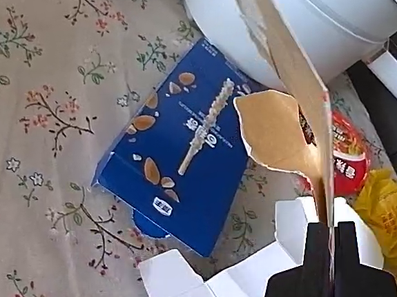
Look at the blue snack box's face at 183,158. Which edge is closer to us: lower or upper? Lower
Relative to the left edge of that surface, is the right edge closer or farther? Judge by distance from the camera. Farther
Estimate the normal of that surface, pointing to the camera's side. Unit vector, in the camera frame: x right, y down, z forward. [0.52, -0.47, -0.71]
